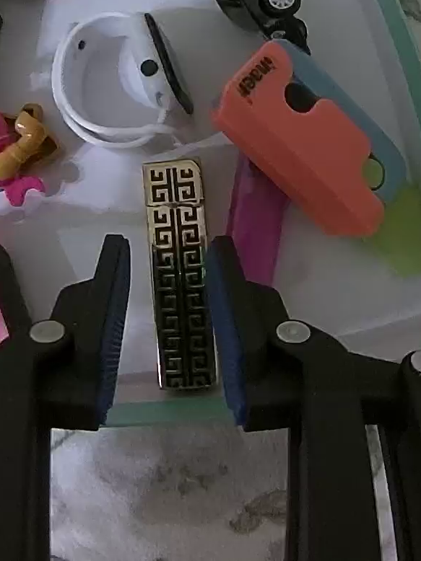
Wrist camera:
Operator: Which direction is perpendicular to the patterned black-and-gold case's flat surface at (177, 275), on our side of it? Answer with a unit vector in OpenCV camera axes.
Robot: (-0.03, 0.05, -1.00)
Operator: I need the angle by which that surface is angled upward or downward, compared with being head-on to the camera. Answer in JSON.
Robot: {"direction": "down", "degrees": 2}
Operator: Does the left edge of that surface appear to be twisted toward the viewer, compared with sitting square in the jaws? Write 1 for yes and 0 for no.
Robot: 0
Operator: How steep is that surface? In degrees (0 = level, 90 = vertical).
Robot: 2 degrees.
